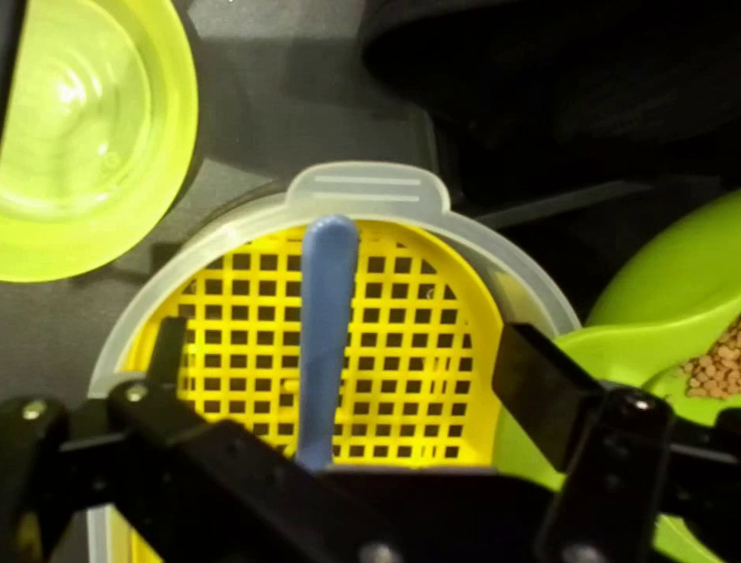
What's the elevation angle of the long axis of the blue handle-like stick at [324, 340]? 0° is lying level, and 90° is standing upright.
18°.
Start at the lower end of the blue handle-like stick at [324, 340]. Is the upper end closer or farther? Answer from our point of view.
Closer.
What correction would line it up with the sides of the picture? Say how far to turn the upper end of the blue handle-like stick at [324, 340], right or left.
Turn it left by 5°.
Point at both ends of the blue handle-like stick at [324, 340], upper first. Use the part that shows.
[335, 215] and [312, 471]
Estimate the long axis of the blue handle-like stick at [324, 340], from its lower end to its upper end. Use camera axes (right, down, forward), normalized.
[0.11, -0.81, -0.57]
